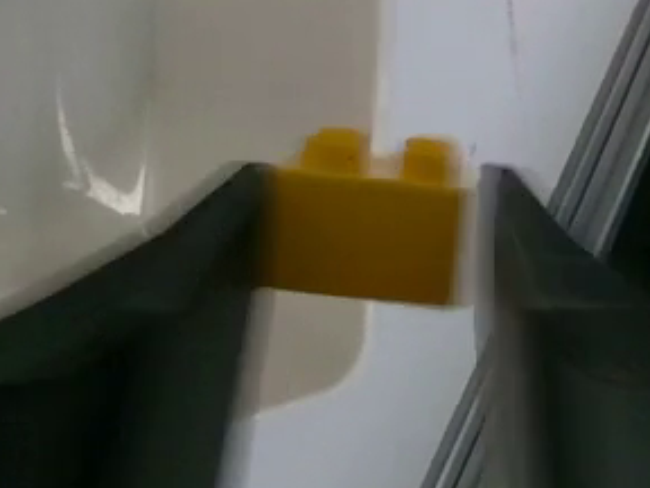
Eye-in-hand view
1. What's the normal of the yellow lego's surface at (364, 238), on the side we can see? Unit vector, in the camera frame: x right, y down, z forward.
(-0.19, 0.18, -0.96)
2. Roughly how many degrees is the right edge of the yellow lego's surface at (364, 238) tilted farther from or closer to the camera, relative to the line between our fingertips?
Closer by 6 degrees
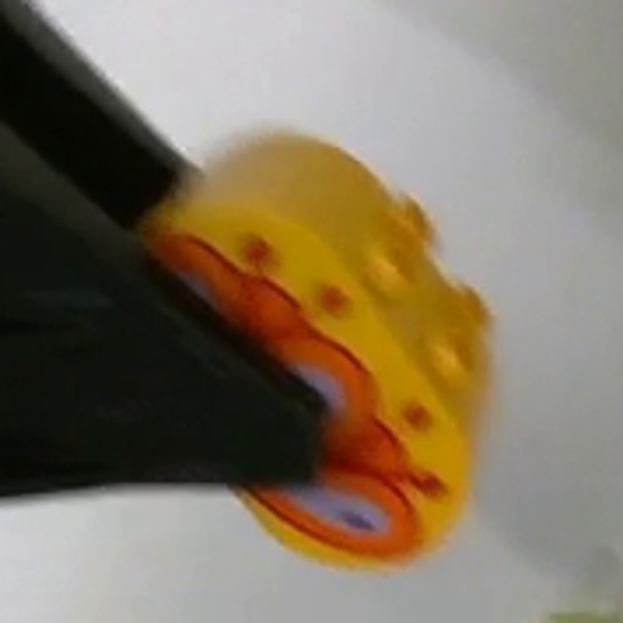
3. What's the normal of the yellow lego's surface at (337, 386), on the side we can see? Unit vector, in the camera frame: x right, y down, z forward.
(-0.26, 0.38, -0.89)
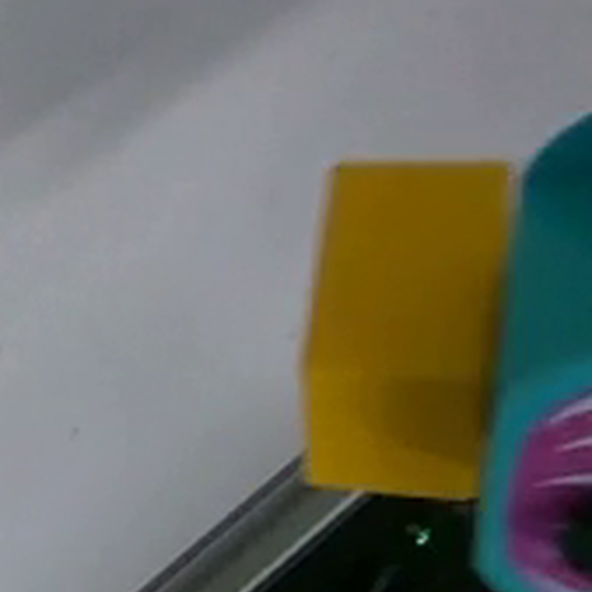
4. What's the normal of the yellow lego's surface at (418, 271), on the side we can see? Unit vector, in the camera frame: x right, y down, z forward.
(-0.09, -0.53, -0.84)
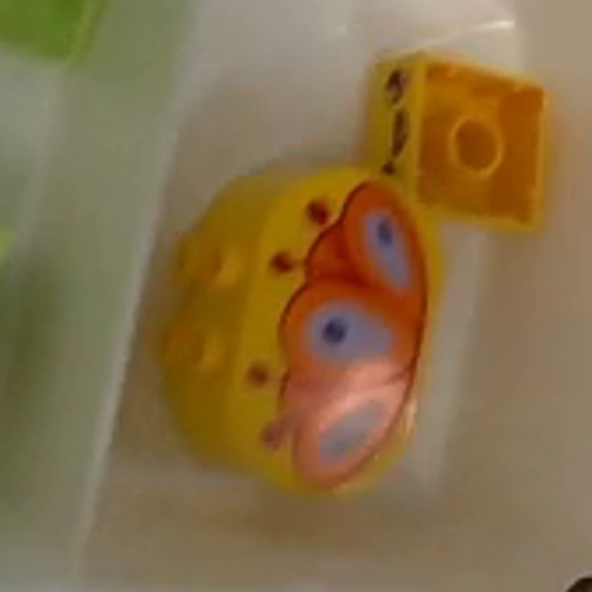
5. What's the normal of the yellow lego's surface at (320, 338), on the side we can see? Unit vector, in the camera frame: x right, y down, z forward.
(0.39, 0.02, -0.92)
